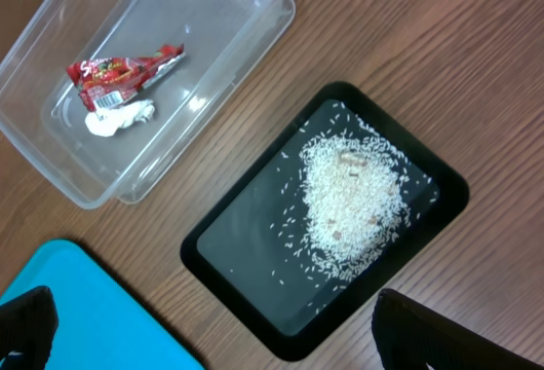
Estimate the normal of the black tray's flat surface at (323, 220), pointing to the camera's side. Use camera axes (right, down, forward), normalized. (-0.03, 0.04, -1.00)
